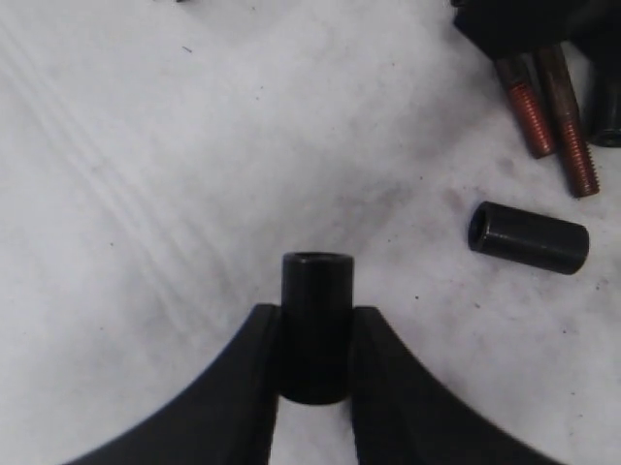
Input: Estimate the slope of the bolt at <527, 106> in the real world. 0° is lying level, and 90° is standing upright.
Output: 1°
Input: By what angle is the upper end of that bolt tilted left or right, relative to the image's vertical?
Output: Left by 22°
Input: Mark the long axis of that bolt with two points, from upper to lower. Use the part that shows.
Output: <507, 55> and <547, 155>
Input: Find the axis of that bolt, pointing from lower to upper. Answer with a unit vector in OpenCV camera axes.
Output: [-0.32, -0.95, 0.06]
